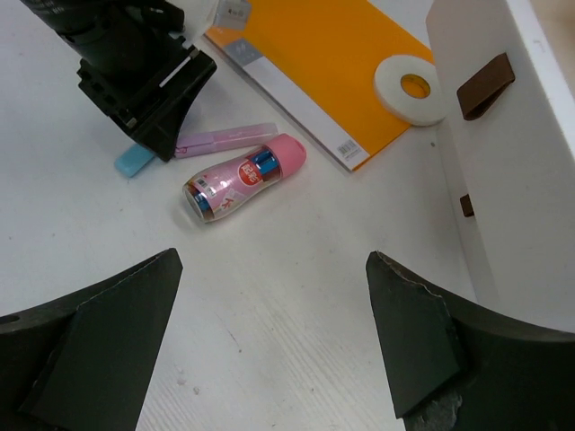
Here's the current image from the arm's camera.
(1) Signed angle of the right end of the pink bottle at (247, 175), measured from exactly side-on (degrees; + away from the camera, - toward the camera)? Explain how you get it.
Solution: Ends: right (302, 144); left (192, 207)
Axis, left to right (right, down, forward): x=0.77, y=-0.50, z=0.39
Result: 21
